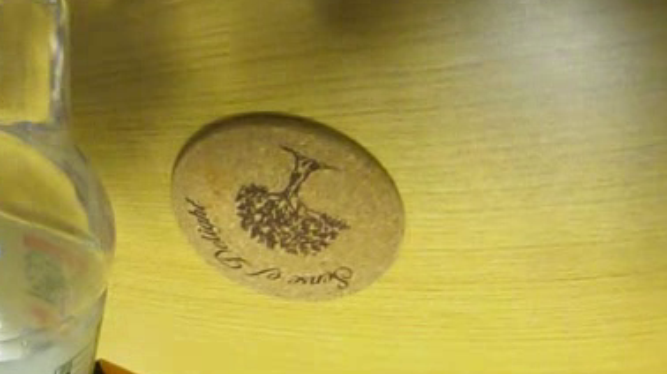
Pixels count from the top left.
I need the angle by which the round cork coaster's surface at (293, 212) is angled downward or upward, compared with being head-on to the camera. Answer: down by 42°
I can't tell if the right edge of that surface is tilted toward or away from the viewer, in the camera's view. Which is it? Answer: toward
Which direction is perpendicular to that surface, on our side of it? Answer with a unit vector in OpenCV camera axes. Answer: x=-0.18, y=0.62, z=-0.76
